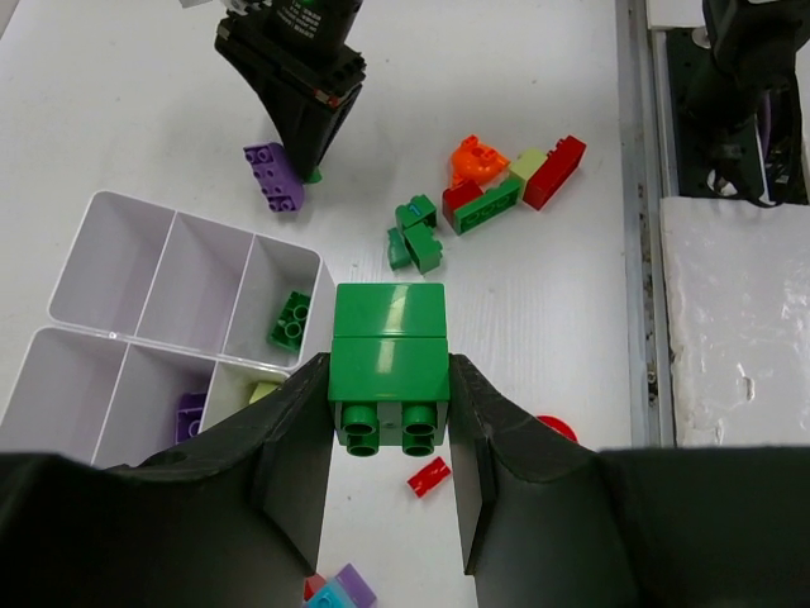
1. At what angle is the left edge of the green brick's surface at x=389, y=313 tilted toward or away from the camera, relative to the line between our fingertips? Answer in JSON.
{"direction": "toward", "degrees": 1}
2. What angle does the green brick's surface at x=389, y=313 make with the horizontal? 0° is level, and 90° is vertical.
16°
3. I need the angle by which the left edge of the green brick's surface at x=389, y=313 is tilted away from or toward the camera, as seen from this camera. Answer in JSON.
{"direction": "away", "degrees": 2}
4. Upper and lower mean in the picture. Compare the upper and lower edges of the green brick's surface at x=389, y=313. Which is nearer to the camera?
lower
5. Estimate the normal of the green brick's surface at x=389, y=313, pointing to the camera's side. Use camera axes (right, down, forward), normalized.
(0.00, -0.58, -0.82)
